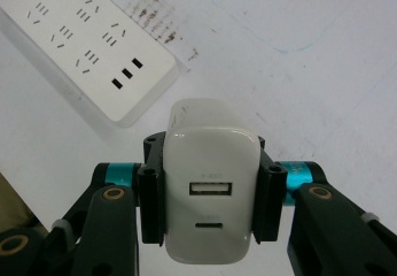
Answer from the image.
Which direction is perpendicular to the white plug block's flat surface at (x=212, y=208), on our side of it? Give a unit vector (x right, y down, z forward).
(0.07, 0.30, -0.95)
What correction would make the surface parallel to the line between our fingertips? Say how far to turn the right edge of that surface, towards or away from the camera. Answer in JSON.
{"turn": "away", "degrees": 2}
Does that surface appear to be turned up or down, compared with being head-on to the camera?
Down.
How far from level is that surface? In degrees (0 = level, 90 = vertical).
27 deg.
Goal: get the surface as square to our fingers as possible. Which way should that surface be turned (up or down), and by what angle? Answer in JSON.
{"turn": "none", "degrees": 0}
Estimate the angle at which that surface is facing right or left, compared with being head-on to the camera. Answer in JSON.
{"direction": "right", "degrees": 7}
